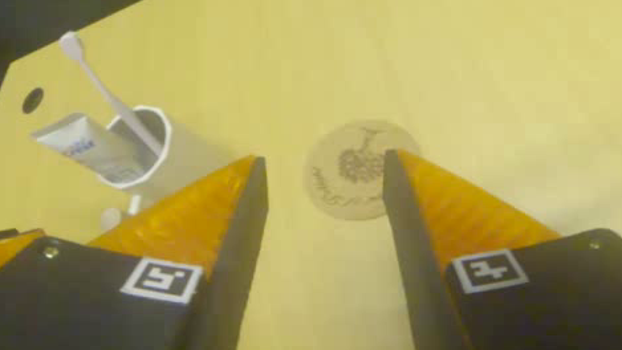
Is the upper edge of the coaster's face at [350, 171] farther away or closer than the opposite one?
Farther away.
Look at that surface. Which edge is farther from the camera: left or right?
Left.
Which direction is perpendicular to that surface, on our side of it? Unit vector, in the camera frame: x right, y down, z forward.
x=-0.41, y=-0.35, z=-0.84
